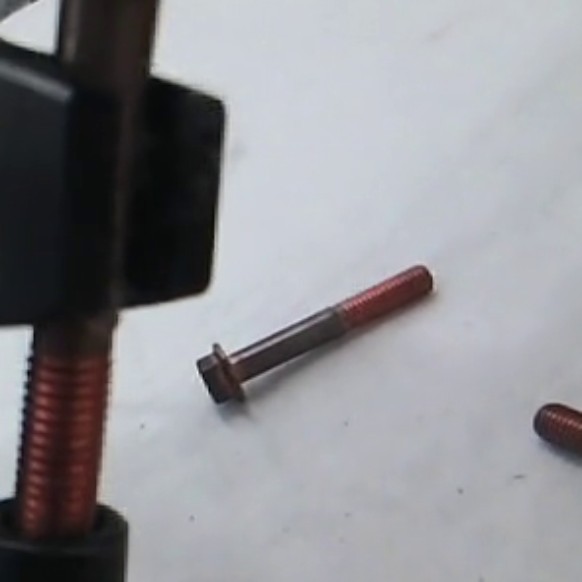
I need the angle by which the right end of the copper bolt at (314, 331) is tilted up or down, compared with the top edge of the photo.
up by 25°
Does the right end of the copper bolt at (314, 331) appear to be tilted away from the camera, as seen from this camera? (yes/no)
yes
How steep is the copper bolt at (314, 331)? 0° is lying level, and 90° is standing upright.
4°
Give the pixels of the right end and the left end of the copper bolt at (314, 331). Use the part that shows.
(432, 276) and (205, 383)
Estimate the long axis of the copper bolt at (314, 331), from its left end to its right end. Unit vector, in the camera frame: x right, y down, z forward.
x=0.89, y=-0.43, z=0.16
